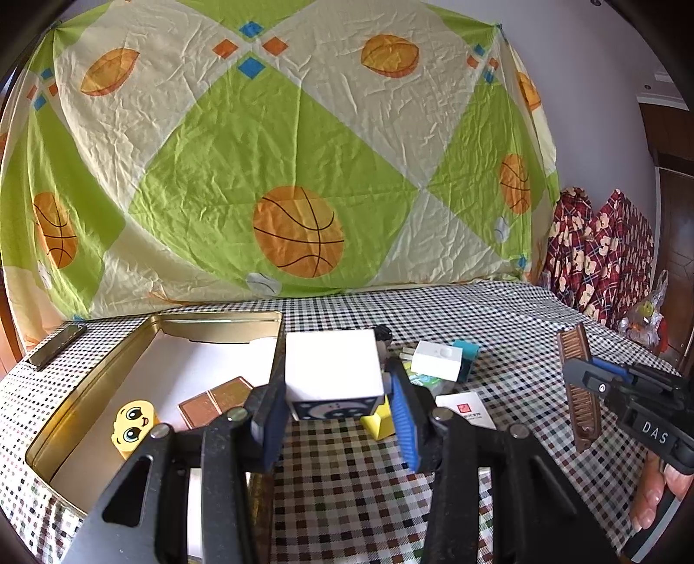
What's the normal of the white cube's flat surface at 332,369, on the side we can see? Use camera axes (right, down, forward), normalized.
(0.03, -0.66, -0.75)
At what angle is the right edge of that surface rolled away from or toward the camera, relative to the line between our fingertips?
0°.
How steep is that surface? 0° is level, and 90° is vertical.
31°.
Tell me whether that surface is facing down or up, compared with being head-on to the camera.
Up.
